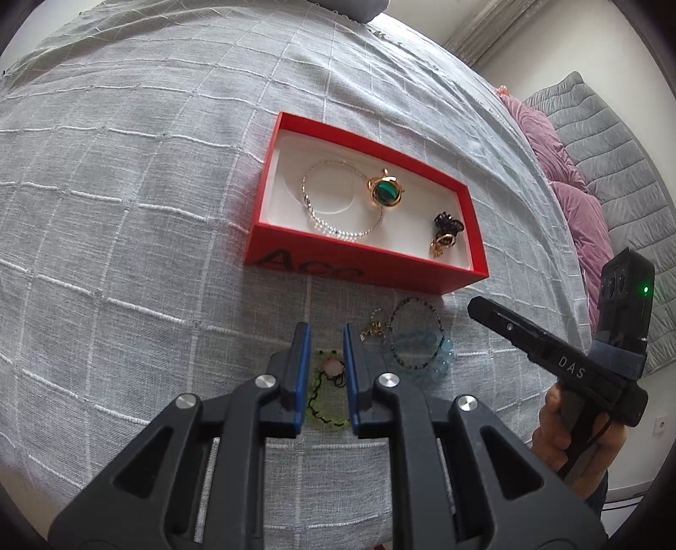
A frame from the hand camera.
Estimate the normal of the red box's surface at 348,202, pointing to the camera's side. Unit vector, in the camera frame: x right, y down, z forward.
x=0.41, y=-0.18, z=-0.89
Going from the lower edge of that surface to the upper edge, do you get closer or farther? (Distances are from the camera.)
farther
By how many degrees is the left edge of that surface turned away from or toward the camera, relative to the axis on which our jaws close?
toward the camera by 21 degrees
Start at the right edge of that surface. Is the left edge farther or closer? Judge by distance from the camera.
closer
